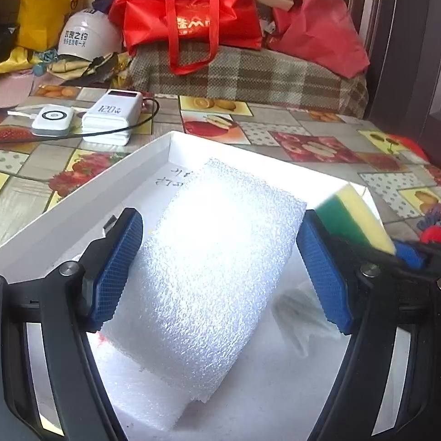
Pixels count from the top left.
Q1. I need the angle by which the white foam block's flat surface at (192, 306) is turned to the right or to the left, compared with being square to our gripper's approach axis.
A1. left by 4 degrees

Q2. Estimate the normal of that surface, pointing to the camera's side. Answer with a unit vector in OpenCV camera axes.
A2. (-0.03, -0.15, -0.99)

